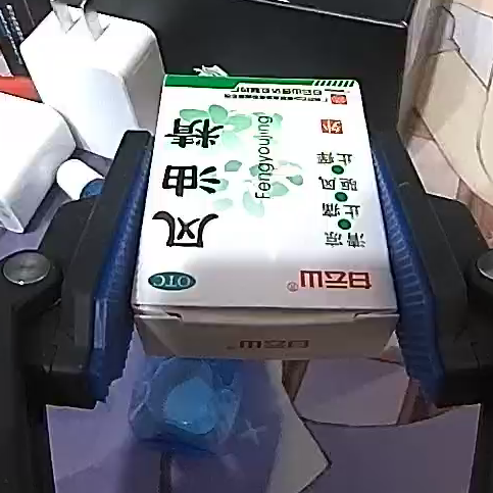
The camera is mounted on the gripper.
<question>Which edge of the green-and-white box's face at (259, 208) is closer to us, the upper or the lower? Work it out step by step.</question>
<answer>Normal (right, down, forward): x=0.03, y=-0.54, z=-0.84
Result: lower</answer>
